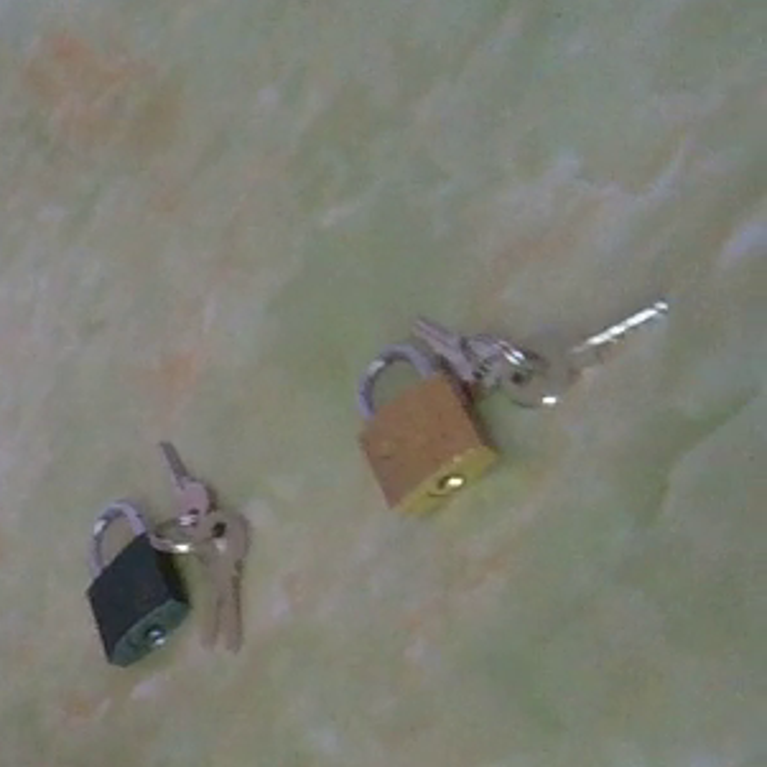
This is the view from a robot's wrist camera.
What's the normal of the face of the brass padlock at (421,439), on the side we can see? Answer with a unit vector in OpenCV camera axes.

x=-0.59, y=-0.34, z=-0.73

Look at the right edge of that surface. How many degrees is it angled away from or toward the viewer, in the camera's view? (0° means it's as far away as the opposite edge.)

36° toward the viewer

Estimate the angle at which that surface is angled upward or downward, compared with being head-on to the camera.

22° upward

